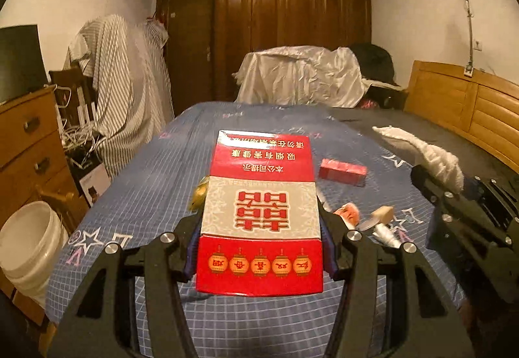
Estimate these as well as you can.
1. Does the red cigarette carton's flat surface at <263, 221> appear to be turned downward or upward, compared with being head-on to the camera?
upward
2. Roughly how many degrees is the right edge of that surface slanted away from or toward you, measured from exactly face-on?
4 degrees away from me
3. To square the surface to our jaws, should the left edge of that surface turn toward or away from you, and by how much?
turn it 2 degrees away from me
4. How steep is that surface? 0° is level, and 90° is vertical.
31 degrees
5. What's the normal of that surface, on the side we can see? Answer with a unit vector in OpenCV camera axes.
x=0.05, y=-0.45, z=-0.89
